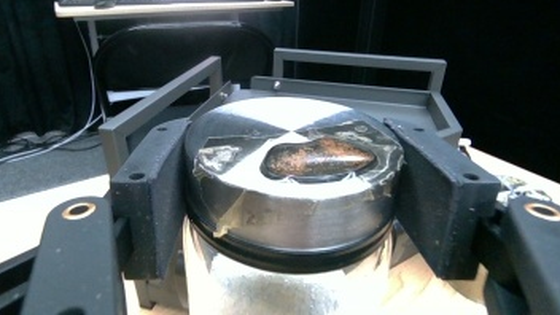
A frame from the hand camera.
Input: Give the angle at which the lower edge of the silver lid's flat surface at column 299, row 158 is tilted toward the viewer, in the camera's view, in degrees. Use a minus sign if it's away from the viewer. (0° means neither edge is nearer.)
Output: 55
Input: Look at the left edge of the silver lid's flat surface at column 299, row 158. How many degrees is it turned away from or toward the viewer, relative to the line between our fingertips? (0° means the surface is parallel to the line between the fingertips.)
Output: Toward the viewer by 1°
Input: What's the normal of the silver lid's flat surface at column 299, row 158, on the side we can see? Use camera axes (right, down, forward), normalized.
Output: x=0.07, y=-0.81, z=-0.58
